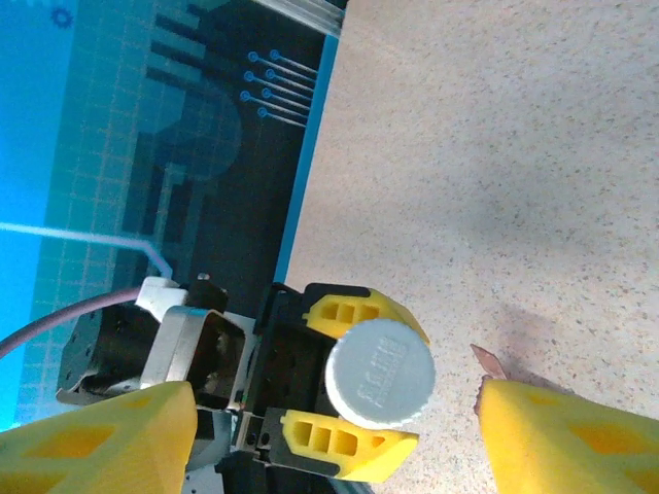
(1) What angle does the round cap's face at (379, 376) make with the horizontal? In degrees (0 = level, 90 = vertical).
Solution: 58°.
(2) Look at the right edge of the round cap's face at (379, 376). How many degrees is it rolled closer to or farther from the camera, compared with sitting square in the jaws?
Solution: Farther by 1°.
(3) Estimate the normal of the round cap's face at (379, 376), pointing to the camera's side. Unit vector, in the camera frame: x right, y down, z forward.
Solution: [-0.01, -0.39, -0.92]
